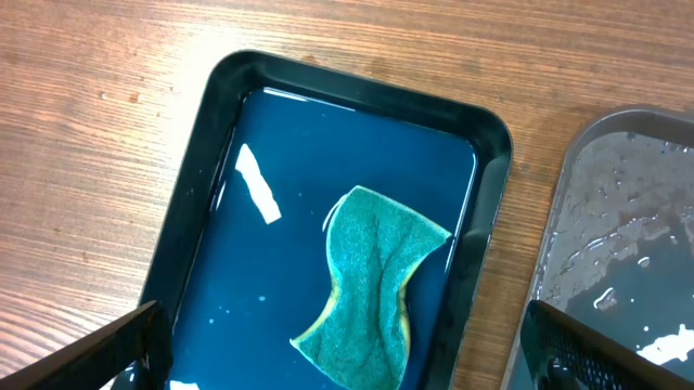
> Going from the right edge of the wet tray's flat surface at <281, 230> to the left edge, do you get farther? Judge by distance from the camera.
yes
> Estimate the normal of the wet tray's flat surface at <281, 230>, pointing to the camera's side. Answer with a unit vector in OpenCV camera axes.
[-0.08, -0.06, -1.00]
